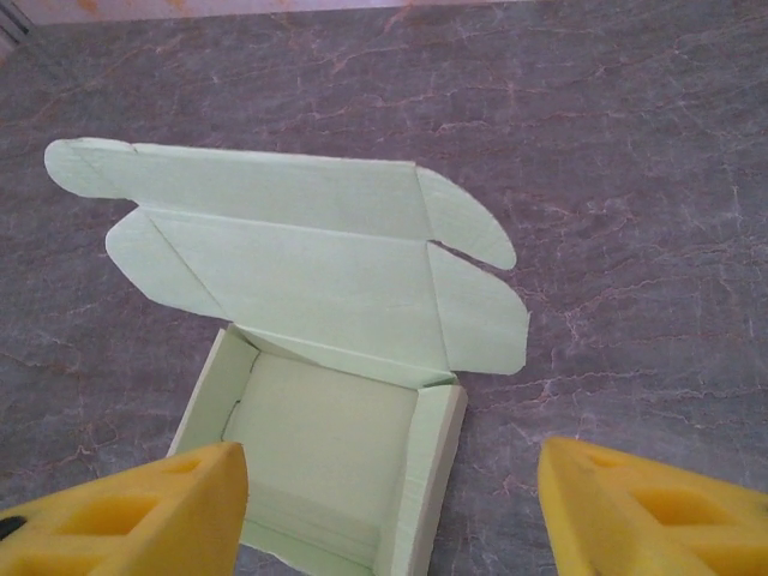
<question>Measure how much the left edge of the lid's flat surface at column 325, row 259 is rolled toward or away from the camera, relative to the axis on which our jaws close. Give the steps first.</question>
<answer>Normal (right, down, forward): (-0.31, 0.79, -0.53)
Line between the fingertips: (1.00, 0.00, -0.01)
Result: Away from the camera by 17°</answer>
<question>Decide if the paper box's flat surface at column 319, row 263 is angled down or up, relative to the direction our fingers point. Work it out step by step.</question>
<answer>Normal (right, down, forward): (-0.30, 0.80, -0.53)
Fingers: (0.01, -0.44, 0.90)
Result: Down</answer>
